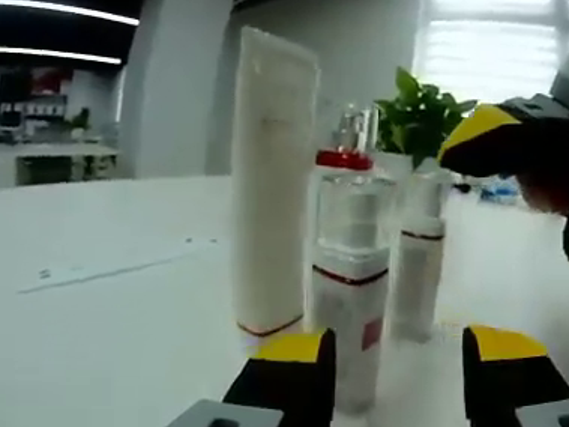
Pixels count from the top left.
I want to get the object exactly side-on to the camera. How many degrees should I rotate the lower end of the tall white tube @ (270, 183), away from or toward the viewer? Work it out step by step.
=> Ends: lower (269, 336); upper (290, 32)
Axis, upper to lower (right, down, forward): [-0.06, 0.98, 0.16]
Result: turn it toward the viewer by 6 degrees
